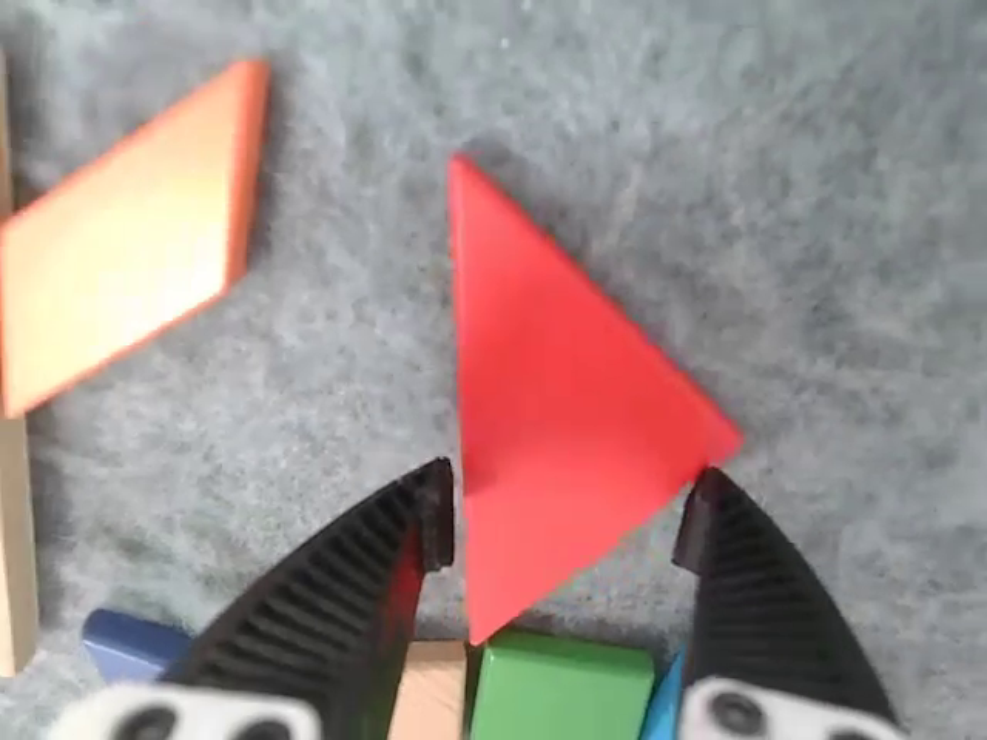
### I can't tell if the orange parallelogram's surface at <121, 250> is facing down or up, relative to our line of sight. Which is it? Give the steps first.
Normal (right, down, forward): x=-0.05, y=0.40, z=-0.92
Result: Down.

